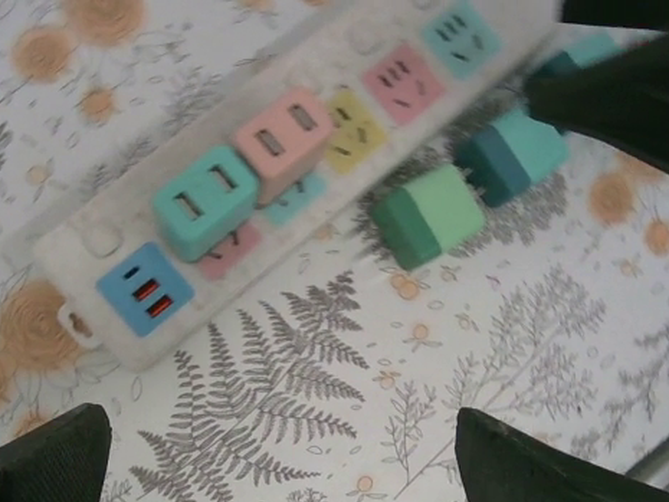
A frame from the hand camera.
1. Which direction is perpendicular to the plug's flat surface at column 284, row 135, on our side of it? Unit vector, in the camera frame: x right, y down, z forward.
[0.25, -0.19, -0.95]
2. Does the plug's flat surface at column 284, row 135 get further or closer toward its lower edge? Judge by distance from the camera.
closer
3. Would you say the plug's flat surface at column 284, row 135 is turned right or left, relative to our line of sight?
right
